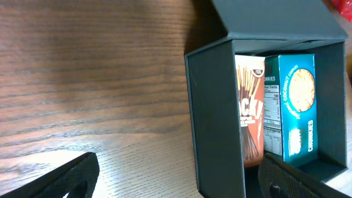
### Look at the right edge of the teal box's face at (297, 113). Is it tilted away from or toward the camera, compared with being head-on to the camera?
away

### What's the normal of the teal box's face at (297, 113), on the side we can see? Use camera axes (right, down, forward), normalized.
(0.39, 0.03, -0.92)

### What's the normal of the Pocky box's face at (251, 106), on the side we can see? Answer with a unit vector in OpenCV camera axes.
(0.41, 0.05, -0.91)

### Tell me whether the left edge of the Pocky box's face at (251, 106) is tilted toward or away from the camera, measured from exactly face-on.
toward

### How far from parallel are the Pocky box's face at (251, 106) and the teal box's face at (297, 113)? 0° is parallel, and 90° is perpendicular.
2°

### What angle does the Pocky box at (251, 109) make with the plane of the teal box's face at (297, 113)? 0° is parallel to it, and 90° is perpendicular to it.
1°

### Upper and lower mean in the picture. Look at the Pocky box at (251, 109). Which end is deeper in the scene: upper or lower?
lower

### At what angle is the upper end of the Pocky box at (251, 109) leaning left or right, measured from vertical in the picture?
2° left

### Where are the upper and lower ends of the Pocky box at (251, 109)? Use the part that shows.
(249, 53) and (253, 167)

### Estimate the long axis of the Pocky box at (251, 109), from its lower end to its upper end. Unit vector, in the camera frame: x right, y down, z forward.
(-0.07, -0.99, -0.09)

